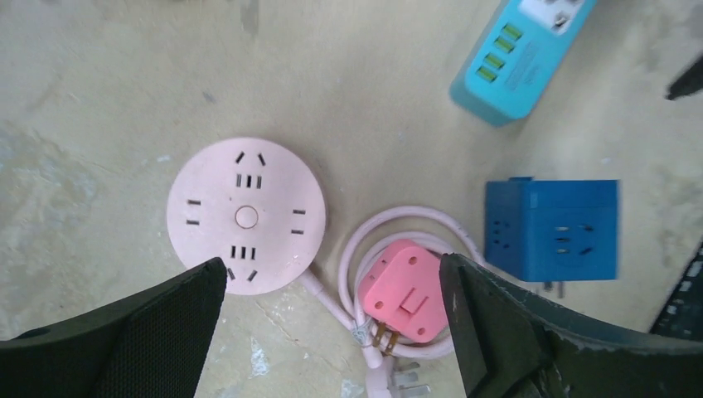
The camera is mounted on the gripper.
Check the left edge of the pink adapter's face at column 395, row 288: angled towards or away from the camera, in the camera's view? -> towards
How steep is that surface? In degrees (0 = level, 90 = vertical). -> 16 degrees
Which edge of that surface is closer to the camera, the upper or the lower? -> the upper edge
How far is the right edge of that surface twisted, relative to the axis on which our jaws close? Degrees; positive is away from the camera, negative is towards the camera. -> 14
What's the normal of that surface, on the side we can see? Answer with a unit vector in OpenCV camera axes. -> (0.23, 0.21, -0.95)
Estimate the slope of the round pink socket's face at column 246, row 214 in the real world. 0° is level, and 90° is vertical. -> 0 degrees
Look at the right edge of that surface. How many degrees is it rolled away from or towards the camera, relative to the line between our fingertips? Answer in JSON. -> {"direction": "away", "degrees": 2}
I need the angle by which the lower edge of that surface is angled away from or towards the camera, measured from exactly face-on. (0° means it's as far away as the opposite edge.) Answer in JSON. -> {"direction": "away", "degrees": 4}
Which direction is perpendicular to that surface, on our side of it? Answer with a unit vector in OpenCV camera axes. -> (0.03, 0.03, -1.00)
